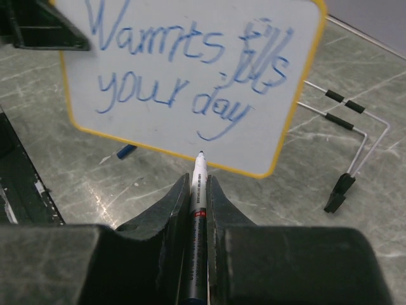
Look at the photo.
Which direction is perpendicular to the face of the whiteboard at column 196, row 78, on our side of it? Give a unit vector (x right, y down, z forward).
[-0.23, 0.46, -0.86]
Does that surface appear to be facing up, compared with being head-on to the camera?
No.
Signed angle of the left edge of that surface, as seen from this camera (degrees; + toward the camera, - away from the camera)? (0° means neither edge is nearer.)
-15
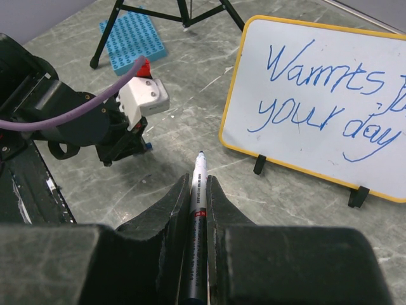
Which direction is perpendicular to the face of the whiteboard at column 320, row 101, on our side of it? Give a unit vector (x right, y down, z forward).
[-0.39, 0.19, -0.90]
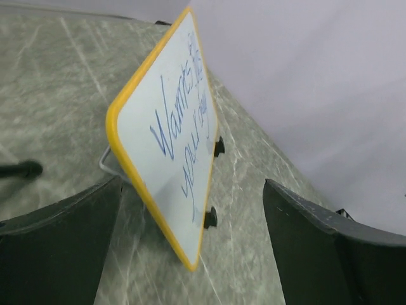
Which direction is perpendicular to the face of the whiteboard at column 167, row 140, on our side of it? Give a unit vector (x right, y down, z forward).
[0.96, -0.09, -0.25]
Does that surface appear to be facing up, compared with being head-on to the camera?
Yes.
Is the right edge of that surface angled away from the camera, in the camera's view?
Yes.
